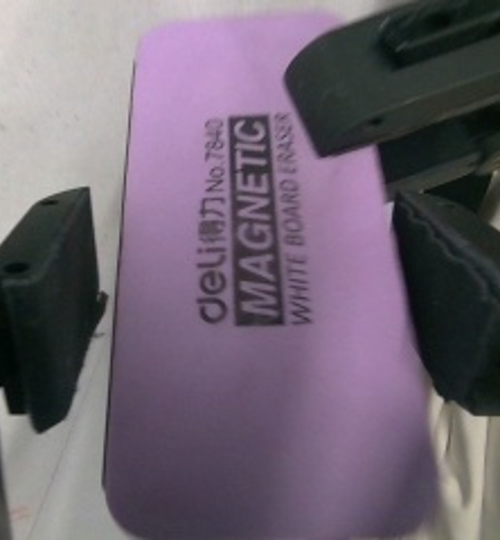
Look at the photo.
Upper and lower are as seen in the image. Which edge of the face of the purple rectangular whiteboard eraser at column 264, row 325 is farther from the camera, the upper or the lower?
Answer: The upper edge.
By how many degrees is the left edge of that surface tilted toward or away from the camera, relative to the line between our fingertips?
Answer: Away from the camera by 3 degrees.
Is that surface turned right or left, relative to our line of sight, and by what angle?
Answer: Right by 3 degrees.
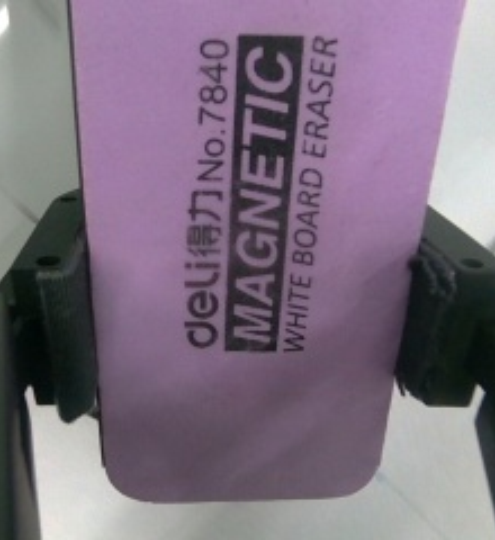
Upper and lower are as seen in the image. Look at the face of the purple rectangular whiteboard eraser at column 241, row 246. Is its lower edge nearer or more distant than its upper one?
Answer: More distant.
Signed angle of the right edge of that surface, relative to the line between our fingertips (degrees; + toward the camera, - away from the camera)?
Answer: -1
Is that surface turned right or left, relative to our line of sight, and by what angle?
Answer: Right by 5 degrees.
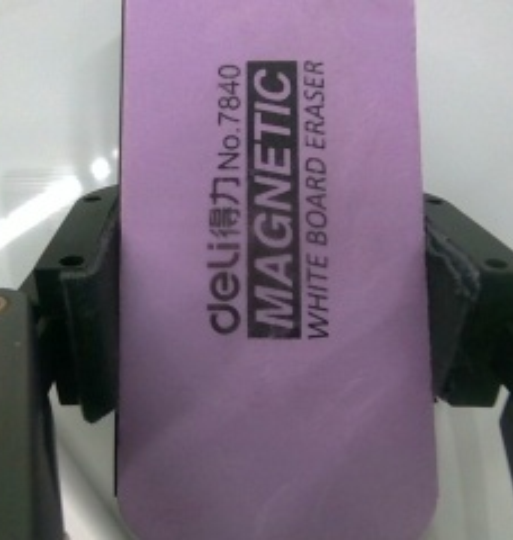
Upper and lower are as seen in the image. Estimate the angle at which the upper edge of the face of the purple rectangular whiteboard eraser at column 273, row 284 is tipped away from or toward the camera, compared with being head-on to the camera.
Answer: Away from the camera by 3 degrees.
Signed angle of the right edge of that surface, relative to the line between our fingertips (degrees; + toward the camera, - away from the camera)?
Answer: 0
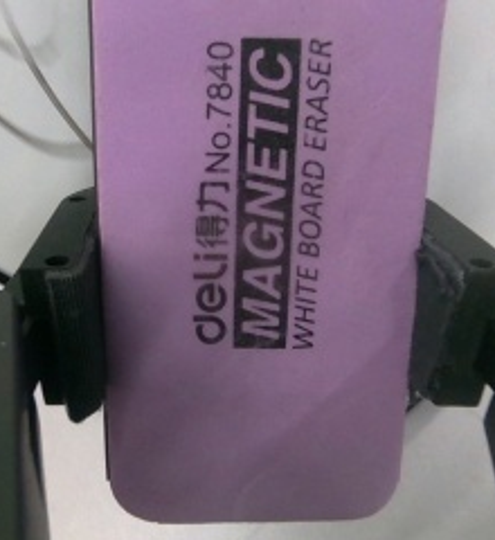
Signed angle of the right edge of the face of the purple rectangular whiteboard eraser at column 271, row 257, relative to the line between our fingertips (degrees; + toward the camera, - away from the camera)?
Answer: 0
